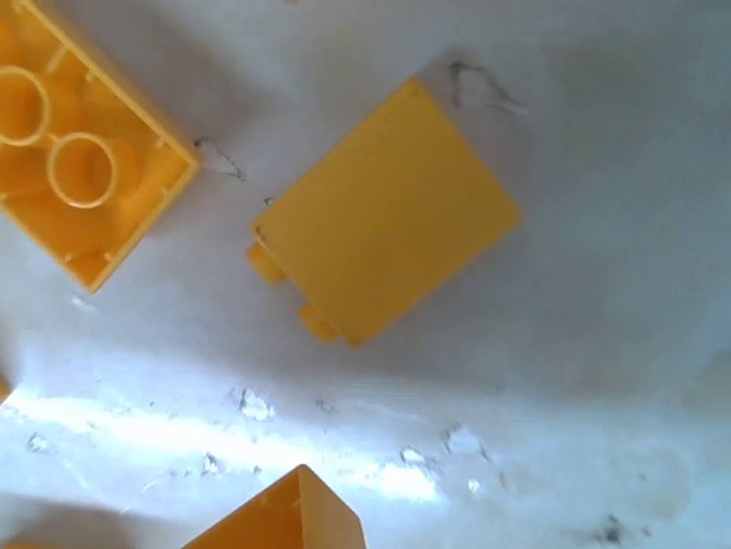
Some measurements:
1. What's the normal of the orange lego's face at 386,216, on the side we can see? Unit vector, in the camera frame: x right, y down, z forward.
x=0.05, y=0.15, z=-0.99
